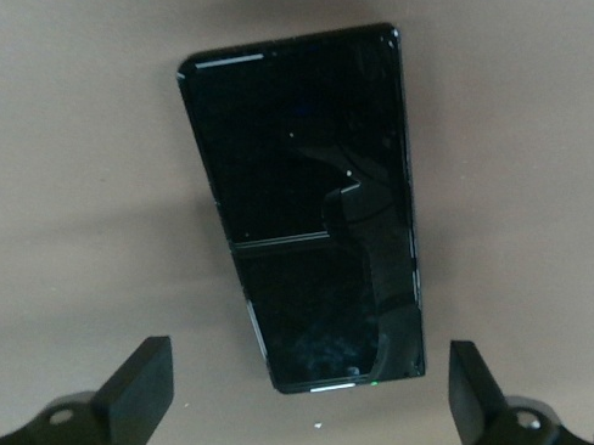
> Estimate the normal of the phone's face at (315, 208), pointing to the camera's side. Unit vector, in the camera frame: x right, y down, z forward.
x=-0.03, y=0.55, z=-0.84
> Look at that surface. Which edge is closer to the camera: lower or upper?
upper
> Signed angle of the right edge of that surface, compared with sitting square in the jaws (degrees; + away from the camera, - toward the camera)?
3
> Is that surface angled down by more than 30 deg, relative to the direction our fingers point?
no
